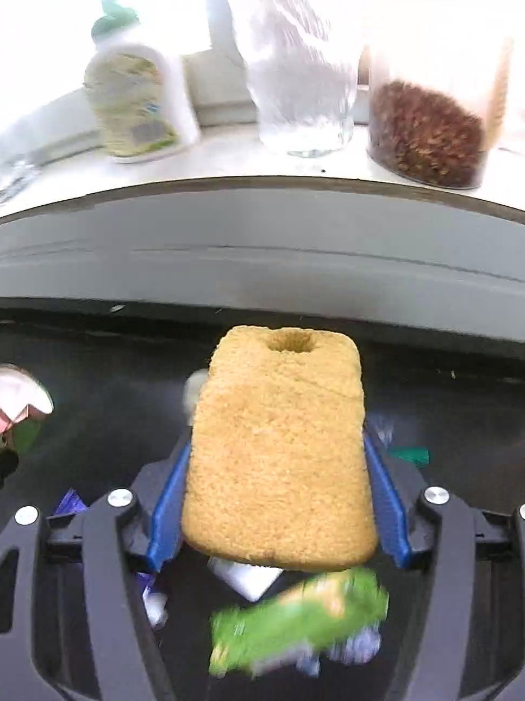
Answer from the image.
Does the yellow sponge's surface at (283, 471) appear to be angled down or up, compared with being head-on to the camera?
up

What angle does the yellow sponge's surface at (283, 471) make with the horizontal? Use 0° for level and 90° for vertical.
12 degrees

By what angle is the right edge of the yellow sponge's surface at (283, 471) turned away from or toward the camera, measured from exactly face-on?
0 degrees

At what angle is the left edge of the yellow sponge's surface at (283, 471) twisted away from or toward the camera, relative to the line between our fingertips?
away from the camera by 1 degree

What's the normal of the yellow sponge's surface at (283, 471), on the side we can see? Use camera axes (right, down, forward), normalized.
(-0.05, -0.66, -0.75)

